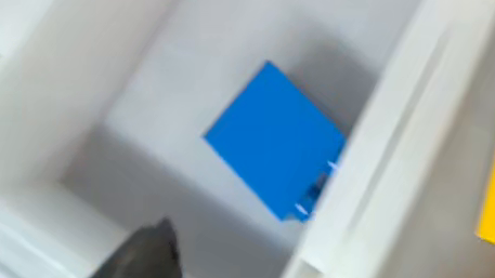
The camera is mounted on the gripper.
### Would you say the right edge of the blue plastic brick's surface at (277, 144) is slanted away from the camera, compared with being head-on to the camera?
No.

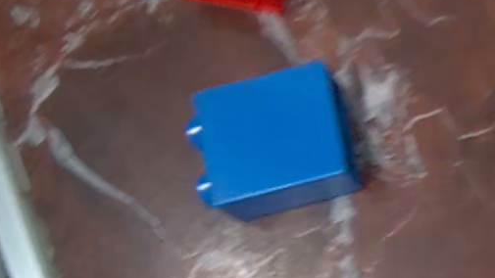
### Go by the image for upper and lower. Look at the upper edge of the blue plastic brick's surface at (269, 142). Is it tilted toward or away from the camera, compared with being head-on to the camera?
Away.

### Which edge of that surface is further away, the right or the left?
Left.

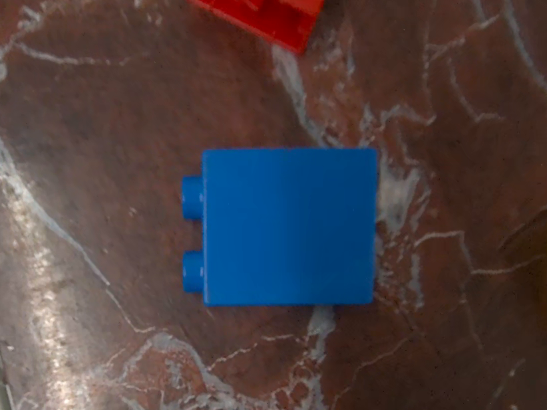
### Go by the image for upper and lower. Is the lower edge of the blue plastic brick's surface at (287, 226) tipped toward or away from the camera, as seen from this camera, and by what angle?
10 degrees toward.

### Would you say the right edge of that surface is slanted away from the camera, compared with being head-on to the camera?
Yes.

